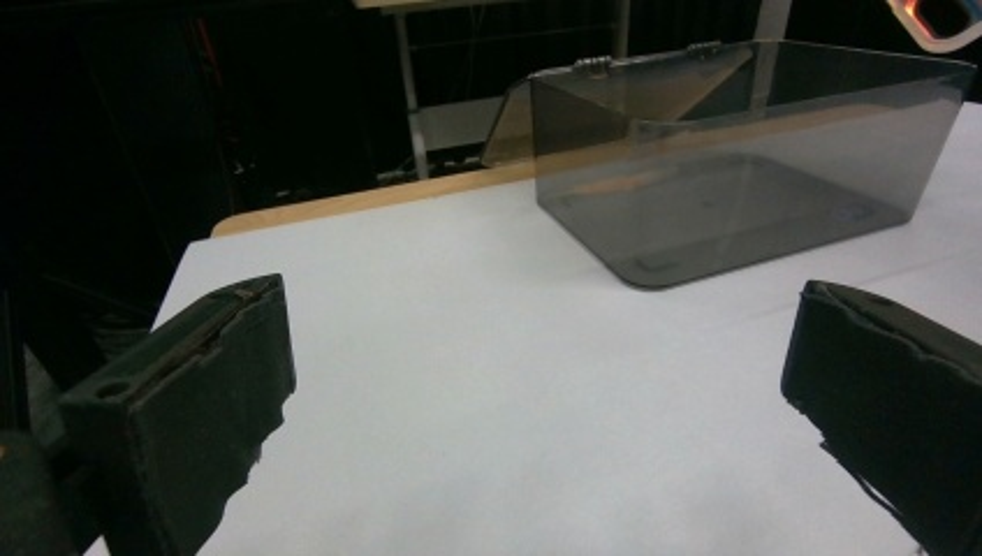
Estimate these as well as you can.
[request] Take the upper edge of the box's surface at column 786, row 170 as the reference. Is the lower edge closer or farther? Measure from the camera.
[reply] Farther.
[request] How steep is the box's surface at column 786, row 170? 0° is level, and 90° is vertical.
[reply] 89°.
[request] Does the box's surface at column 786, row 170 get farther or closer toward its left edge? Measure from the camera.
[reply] Closer.
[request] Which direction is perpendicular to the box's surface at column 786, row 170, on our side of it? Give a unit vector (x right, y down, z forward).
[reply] x=0.30, y=0.50, z=-0.81
